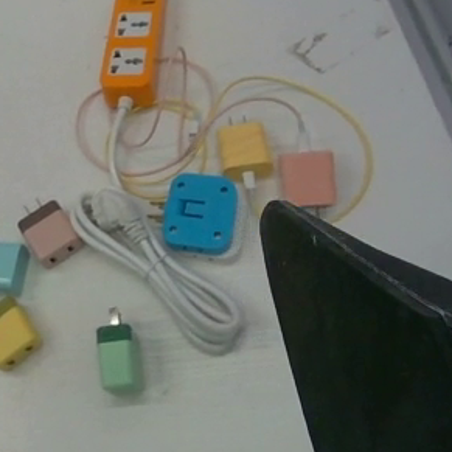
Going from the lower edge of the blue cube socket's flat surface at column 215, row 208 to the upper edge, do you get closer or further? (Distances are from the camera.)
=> further
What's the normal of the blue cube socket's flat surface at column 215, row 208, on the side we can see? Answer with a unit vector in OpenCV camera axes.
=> [-0.03, -0.38, -0.93]
